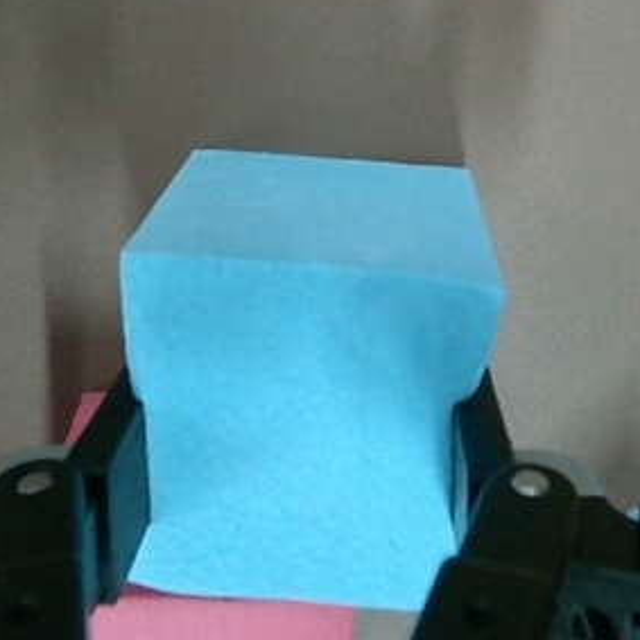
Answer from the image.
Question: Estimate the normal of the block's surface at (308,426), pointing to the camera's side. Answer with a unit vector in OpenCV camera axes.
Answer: x=-0.04, y=0.51, z=-0.86

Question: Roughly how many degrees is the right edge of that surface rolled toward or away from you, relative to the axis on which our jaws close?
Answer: 0°

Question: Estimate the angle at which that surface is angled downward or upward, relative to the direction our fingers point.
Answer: downward by 12°

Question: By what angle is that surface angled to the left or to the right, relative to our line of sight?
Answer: to the left by 4°

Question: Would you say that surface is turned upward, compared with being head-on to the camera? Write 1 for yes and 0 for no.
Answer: 0

